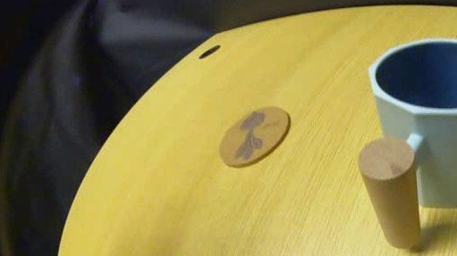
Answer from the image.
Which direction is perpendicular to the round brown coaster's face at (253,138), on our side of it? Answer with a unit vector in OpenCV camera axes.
x=-0.54, y=-0.66, z=-0.52

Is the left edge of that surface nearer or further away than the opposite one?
further away

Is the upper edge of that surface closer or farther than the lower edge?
farther

